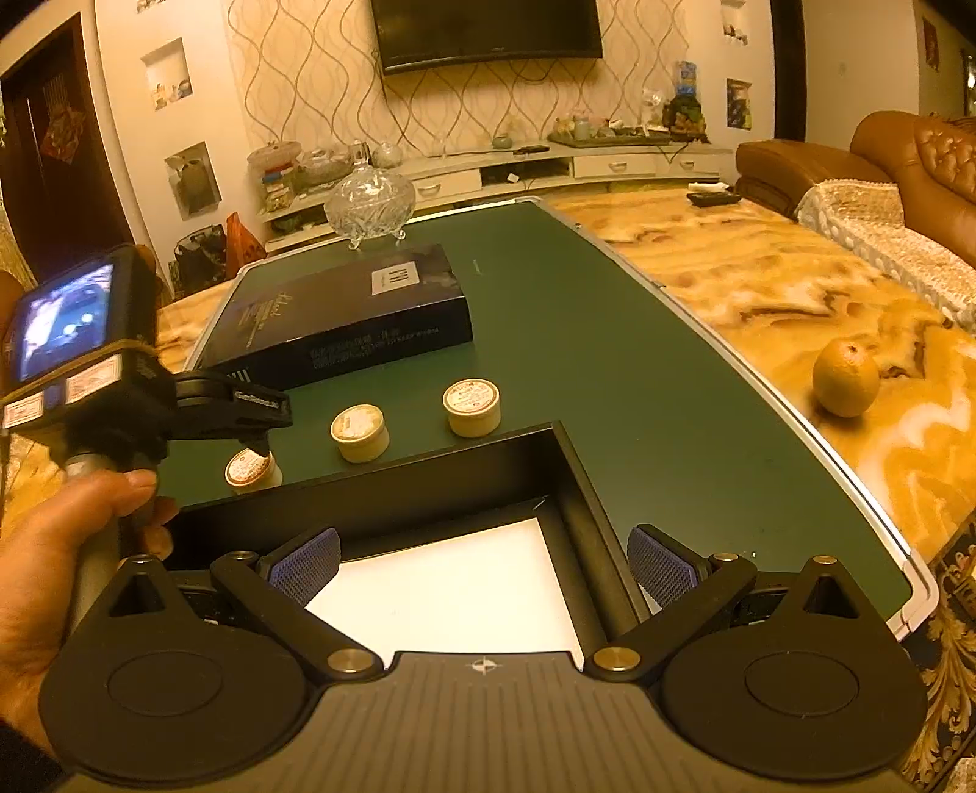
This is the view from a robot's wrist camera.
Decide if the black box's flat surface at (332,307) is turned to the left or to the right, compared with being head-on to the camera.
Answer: Left
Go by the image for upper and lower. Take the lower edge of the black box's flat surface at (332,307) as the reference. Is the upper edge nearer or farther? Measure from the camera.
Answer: Farther
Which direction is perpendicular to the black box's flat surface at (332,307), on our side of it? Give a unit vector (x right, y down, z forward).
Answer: x=-0.11, y=-0.76, z=-0.64
